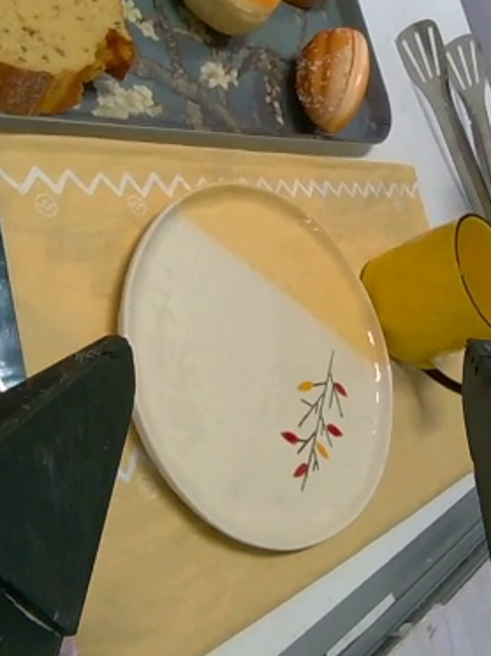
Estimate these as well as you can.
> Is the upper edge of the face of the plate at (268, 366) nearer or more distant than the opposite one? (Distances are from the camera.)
more distant
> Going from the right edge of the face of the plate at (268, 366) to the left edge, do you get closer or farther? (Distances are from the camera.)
closer
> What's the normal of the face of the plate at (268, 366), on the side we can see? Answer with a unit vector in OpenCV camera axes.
x=0.67, y=-0.25, z=-0.70
